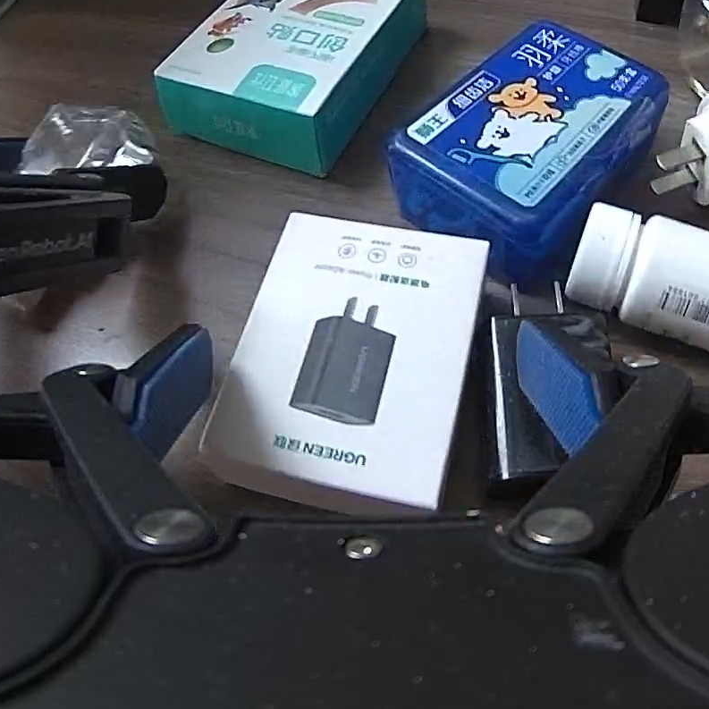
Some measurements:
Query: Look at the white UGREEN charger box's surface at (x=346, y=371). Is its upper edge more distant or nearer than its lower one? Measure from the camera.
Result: more distant
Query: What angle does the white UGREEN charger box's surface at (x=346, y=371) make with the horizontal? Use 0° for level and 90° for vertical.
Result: 1°
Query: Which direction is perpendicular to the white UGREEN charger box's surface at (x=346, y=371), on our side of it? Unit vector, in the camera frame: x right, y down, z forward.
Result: [-0.11, -0.45, -0.89]
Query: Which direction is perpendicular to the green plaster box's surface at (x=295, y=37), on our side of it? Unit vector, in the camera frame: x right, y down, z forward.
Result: [-0.08, -0.45, -0.89]
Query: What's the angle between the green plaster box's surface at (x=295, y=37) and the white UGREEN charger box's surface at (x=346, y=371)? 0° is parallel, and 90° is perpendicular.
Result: 1°
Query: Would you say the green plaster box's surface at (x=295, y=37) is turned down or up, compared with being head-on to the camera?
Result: up
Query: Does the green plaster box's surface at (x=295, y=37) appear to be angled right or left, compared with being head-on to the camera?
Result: left
